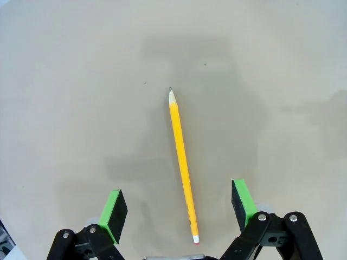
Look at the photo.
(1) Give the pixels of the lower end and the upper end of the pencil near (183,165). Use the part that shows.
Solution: (196,244) and (169,87)
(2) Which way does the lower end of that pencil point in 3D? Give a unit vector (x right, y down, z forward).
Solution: [0.17, 0.96, 0.22]
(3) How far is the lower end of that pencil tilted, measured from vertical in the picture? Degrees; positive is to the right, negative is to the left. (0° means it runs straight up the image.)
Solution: 10
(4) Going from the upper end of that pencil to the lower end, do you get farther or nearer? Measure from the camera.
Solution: Farther.
